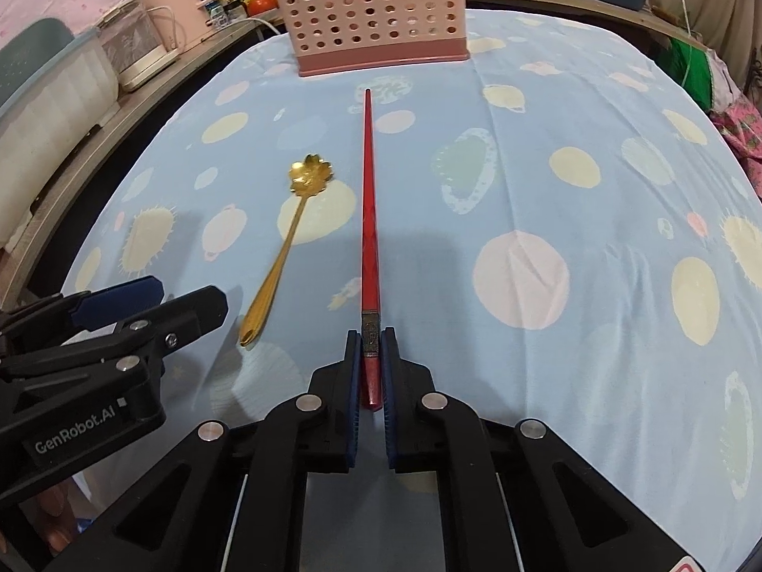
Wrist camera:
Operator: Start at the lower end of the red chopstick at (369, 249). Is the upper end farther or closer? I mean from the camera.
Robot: farther
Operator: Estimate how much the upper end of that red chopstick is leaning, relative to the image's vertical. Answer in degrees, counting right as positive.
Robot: -1
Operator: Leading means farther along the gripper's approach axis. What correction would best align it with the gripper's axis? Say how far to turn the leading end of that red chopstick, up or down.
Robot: turn it down by 40 deg
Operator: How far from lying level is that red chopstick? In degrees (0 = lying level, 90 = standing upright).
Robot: 2 deg
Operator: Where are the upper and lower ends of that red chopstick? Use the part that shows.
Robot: (367, 89) and (372, 410)
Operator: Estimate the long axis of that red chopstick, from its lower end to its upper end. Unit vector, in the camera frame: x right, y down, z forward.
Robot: [-0.03, -0.85, 0.52]
